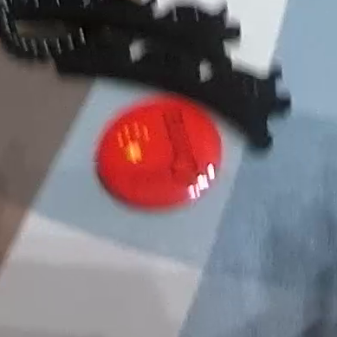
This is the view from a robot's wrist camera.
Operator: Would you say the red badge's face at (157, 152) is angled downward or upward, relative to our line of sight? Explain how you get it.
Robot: Normal (right, down, forward): x=-0.15, y=-0.38, z=-0.91
Result: up
